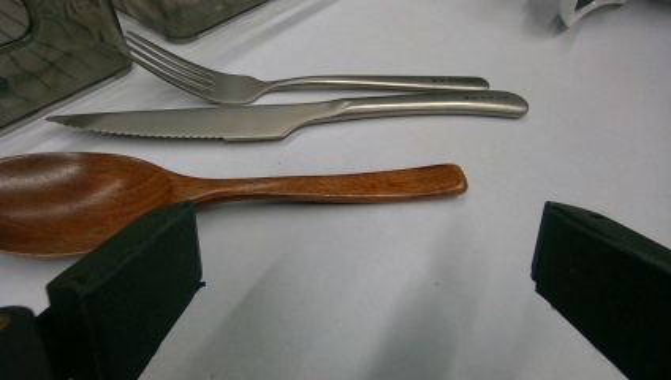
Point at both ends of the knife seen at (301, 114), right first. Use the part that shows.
(528, 97) and (50, 134)
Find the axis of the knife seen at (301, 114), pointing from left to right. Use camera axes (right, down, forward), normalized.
[0.96, -0.13, 0.25]
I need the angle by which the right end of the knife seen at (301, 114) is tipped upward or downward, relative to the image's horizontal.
up by 5°
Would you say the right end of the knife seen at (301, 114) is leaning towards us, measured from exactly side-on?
no
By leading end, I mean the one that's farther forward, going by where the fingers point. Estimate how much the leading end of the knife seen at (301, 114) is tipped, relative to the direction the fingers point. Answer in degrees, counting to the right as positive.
74
